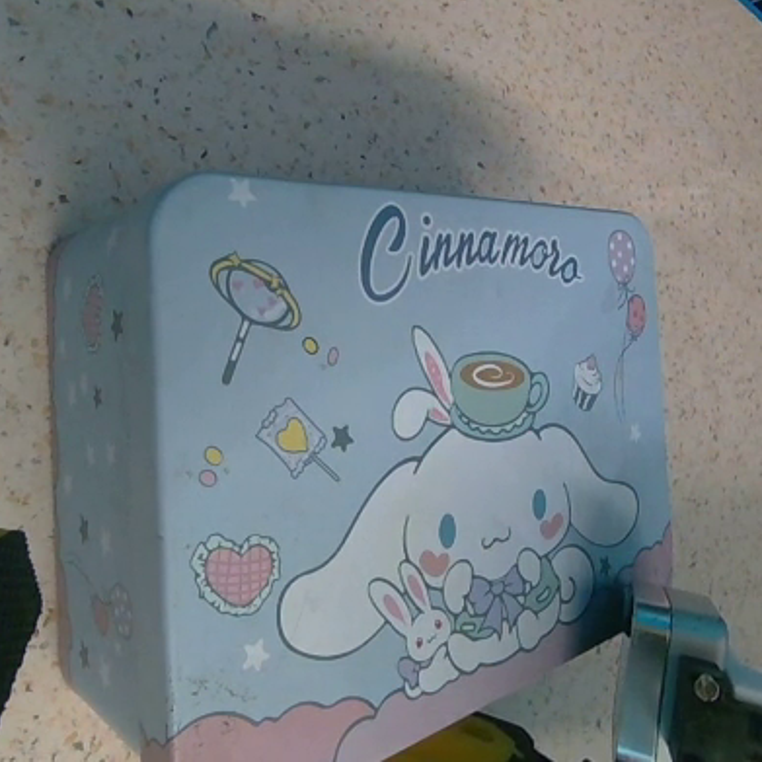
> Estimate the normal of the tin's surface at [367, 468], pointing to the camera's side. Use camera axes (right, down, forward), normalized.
x=0.62, y=0.01, z=-0.78
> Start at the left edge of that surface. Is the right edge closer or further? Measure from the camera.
Further
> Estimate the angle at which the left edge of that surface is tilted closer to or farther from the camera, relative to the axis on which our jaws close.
Closer by 41°
